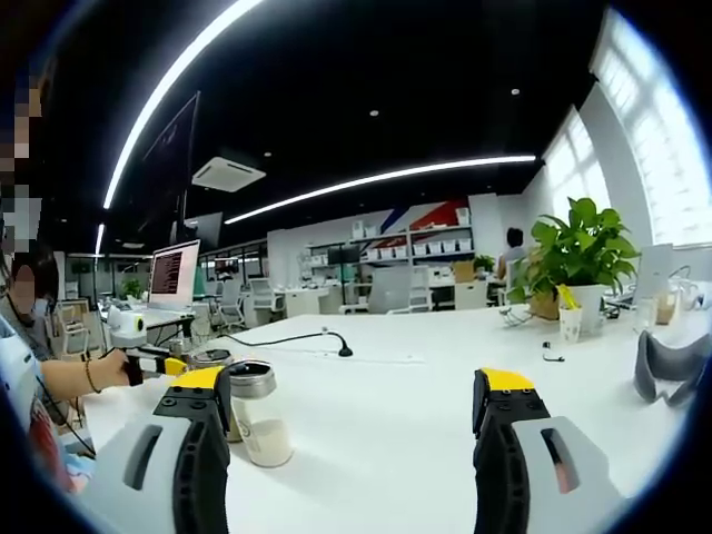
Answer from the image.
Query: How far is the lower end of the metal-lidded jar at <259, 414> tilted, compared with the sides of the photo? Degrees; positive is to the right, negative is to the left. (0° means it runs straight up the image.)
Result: 13
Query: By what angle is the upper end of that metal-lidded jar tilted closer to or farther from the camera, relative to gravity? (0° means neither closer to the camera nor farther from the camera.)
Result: 1 degree farther from the camera
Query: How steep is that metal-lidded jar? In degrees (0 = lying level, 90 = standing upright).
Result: 88 degrees
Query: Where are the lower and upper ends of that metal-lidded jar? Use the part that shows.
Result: <274, 466> and <249, 360>
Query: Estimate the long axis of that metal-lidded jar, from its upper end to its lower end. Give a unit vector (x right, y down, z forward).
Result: (0.05, 1.00, -0.06)
